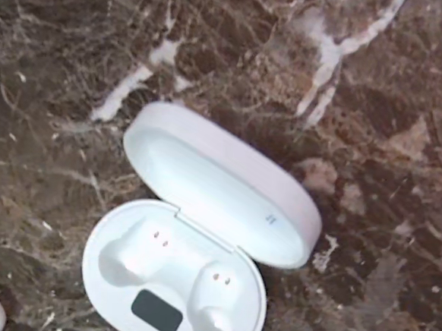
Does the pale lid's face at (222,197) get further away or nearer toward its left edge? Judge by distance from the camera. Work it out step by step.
Normal (right, down, forward): (-0.50, 0.74, -0.45)
Result: further away
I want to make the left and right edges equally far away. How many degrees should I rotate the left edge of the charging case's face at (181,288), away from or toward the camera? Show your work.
Normal (right, down, forward): (0.10, -0.44, -0.89)
Result: turn it 2 deg away from the camera
